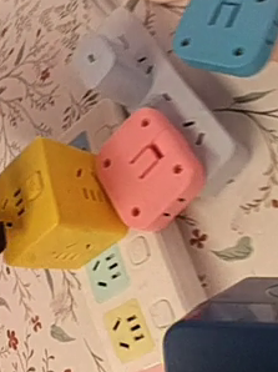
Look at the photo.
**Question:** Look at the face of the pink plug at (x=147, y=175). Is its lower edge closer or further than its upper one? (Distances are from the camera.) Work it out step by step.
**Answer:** Normal (right, down, forward): x=-0.57, y=-0.20, z=-0.79
Result: closer

